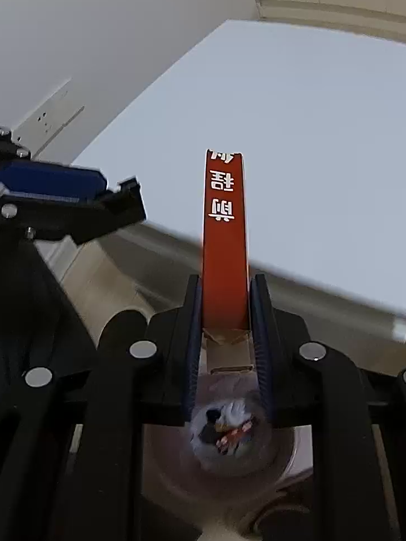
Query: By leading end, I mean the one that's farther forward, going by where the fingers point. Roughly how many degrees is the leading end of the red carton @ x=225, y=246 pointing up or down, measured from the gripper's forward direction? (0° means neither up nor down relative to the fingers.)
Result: up by 42°
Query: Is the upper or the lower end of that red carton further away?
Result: upper
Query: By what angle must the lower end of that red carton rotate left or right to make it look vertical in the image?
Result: turn it left by 1°
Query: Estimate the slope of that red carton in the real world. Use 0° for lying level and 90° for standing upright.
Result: 6°
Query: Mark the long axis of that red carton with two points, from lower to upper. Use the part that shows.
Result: x=227, y=342 and x=223, y=149
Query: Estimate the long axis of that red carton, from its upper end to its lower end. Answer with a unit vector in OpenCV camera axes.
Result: [-0.01, 0.93, -0.38]
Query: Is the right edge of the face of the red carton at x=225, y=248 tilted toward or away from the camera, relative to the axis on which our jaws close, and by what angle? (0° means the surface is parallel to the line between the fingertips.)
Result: away by 5°
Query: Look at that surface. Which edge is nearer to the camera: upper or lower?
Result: lower
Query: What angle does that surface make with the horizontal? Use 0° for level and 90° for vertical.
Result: 15°
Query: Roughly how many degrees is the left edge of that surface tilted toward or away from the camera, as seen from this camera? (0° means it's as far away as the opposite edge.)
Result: toward by 6°
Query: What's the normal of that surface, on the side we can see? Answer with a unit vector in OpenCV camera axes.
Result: [0.04, -0.38, -0.93]
